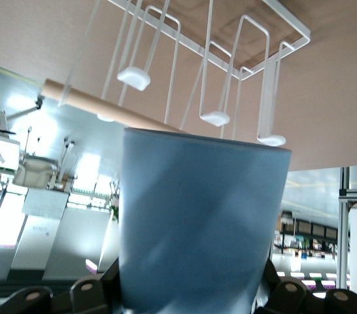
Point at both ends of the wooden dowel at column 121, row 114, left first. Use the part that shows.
column 42, row 88 and column 186, row 136

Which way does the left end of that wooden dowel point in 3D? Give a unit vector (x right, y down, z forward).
x=-0.87, y=-0.24, z=-0.43

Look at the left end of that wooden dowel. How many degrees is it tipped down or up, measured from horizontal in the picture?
Up by 18 degrees.

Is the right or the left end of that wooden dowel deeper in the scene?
Right.

